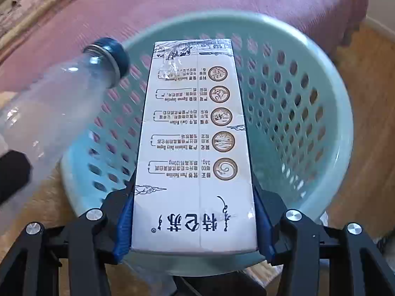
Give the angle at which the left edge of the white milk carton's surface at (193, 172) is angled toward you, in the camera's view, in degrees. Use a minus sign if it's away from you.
-2
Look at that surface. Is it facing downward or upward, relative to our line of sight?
upward
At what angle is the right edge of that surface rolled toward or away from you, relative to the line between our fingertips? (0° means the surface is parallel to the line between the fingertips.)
toward me by 1 deg
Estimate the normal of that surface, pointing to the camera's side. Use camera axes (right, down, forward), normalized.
[-0.01, -0.43, -0.90]
